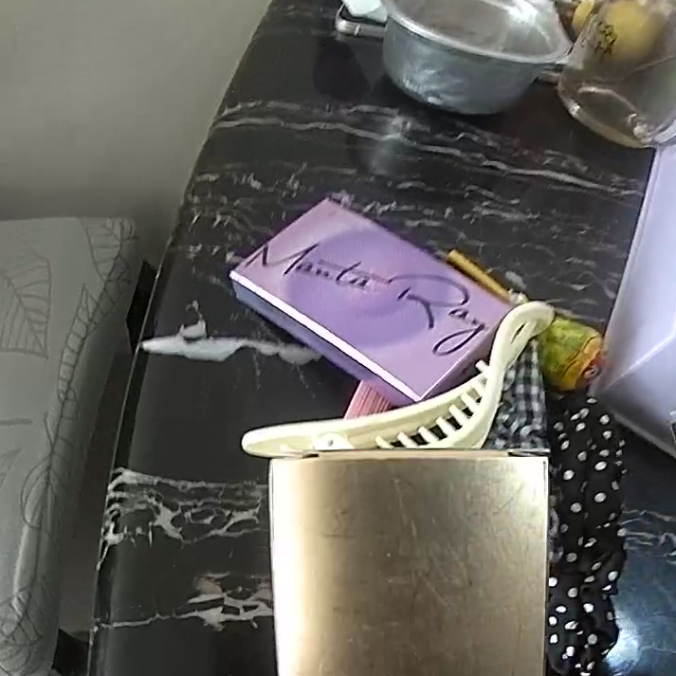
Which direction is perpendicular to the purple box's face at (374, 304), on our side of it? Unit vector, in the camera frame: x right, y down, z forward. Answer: x=-0.10, y=-0.59, z=-0.80
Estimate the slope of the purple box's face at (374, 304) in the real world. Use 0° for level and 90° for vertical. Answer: 12 degrees
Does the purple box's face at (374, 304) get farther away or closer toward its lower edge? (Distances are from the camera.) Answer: closer
